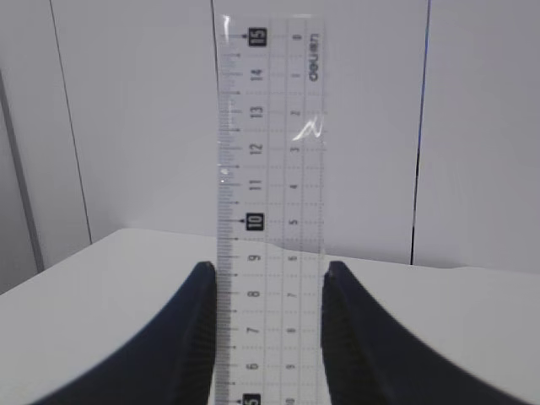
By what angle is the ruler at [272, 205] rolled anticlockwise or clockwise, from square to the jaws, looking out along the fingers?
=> 0 degrees
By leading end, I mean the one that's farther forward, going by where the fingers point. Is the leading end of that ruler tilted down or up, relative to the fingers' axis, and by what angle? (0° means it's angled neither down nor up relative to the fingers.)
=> Up by 70 degrees
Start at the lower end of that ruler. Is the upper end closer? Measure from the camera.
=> Yes
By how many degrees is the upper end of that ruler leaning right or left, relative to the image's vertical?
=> 0 degrees
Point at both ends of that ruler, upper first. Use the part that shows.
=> [273, 16] and [272, 404]
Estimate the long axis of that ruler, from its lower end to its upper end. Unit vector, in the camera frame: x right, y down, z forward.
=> (0.00, -0.99, -0.12)
